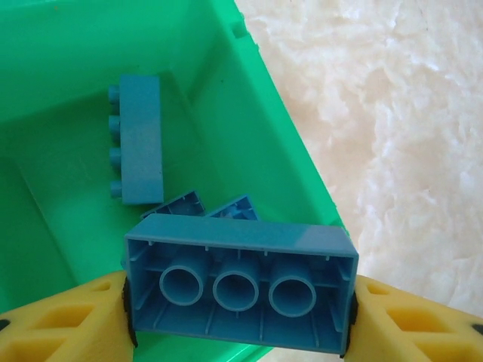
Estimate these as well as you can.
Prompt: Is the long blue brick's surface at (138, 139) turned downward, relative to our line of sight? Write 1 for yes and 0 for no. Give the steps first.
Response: Normal (right, down, forward): x=0.32, y=-0.11, z=-0.94
Result: 0

